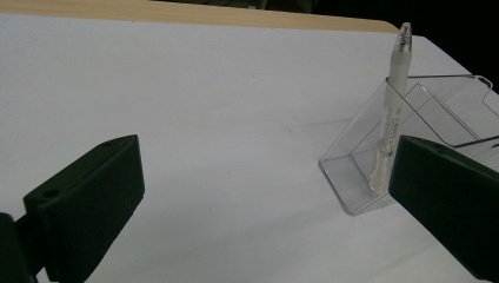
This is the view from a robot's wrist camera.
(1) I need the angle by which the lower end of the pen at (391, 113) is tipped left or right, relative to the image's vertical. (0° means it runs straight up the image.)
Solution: 10 degrees left.
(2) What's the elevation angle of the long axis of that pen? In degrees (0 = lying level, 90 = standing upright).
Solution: 54 degrees.
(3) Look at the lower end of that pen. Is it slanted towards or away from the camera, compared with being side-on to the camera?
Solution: Away from the camera.
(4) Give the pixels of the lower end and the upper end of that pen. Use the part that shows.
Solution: (376, 195) and (407, 23)
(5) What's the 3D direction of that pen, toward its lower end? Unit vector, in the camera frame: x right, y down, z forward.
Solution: [0.00, 0.95, 0.32]
